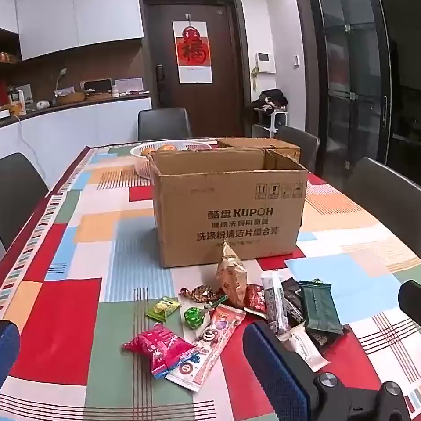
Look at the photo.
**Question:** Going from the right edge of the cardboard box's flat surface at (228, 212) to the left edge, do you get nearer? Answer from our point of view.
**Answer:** Yes

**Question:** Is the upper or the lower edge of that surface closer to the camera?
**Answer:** Upper

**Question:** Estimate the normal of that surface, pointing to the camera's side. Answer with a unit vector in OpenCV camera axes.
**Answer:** x=0.24, y=0.44, z=-0.86

